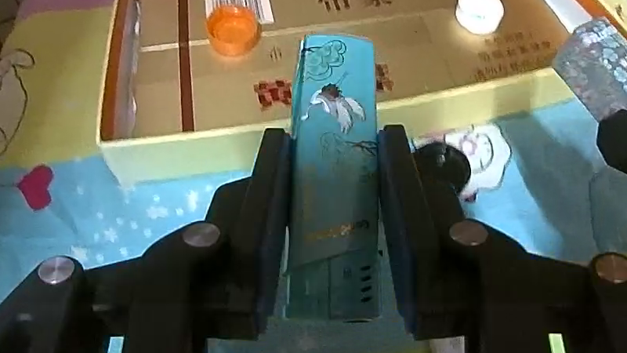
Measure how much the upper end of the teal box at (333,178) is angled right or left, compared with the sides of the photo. 0°
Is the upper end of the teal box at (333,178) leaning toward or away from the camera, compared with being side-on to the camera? away
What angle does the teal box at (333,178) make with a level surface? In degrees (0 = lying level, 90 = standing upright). 12°
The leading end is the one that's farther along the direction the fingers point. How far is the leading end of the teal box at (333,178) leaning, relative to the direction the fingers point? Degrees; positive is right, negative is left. 0
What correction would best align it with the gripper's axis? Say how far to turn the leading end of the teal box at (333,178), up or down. turn it 35° down
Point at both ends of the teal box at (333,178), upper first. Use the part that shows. (334,35) and (333,320)
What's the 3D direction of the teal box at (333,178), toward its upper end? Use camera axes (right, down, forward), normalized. (0.02, -0.93, 0.36)
